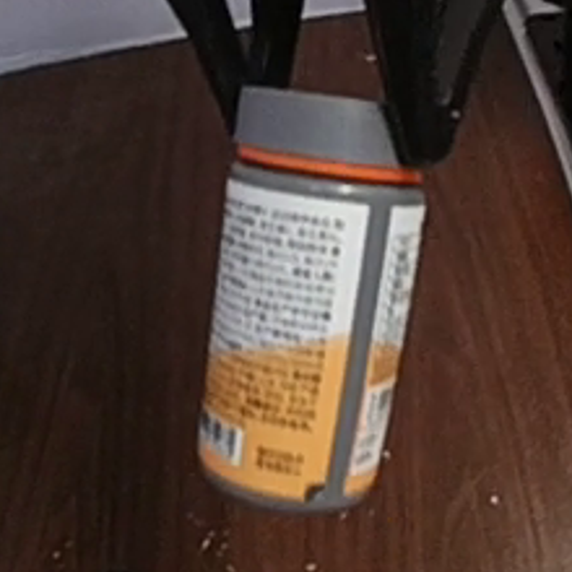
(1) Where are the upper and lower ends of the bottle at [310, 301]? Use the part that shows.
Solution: [326, 91] and [288, 510]
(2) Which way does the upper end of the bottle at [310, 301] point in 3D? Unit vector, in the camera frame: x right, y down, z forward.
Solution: x=0.08, y=-0.97, z=-0.22
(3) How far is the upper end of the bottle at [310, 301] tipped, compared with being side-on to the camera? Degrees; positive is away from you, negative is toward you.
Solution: -14
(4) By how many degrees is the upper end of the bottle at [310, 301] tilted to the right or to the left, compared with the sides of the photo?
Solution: Right by 5°
